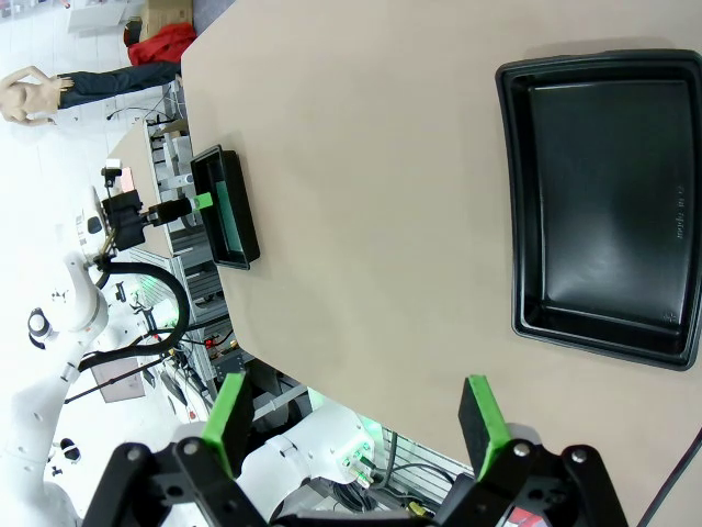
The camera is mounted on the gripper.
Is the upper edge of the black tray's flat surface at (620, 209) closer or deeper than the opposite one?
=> Closer.
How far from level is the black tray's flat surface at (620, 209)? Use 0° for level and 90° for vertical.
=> 0 degrees.
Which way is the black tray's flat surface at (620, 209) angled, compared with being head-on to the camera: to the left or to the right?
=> To the left.
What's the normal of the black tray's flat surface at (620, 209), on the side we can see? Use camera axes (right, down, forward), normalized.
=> x=-0.72, y=0.29, z=-0.63
